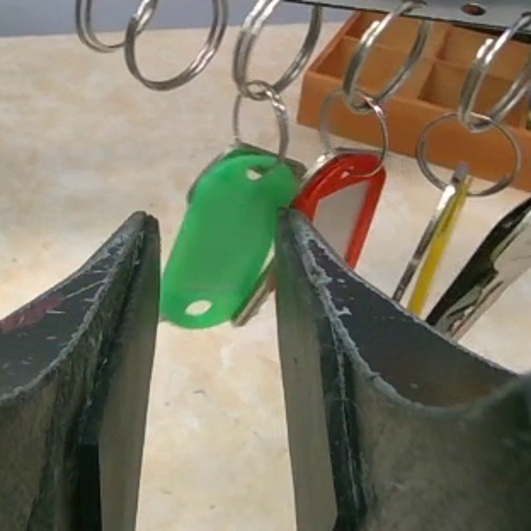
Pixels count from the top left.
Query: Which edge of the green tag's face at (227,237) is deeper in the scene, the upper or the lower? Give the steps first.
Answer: Normal (right, down, forward): (0.13, 0.58, -0.80)
Result: The lower edge.
